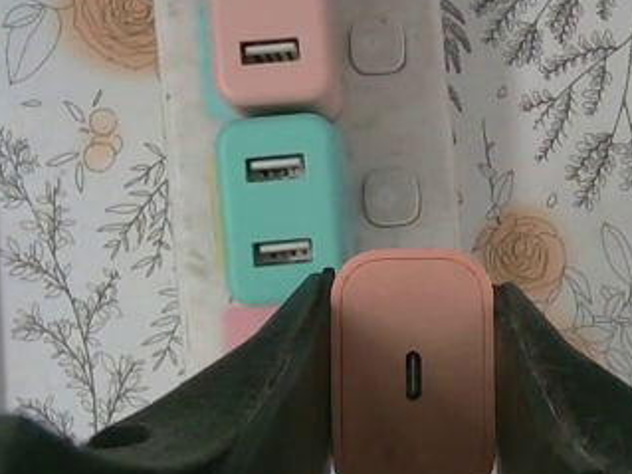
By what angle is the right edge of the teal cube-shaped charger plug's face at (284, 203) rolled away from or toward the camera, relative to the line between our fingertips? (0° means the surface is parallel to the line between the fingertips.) 5° away.
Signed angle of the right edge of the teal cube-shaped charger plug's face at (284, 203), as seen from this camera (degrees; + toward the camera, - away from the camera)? 6
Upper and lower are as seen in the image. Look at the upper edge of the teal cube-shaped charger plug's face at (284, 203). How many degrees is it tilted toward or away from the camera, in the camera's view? 0°.
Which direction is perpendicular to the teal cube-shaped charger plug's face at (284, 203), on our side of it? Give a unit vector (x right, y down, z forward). x=-0.06, y=0.04, z=-1.00
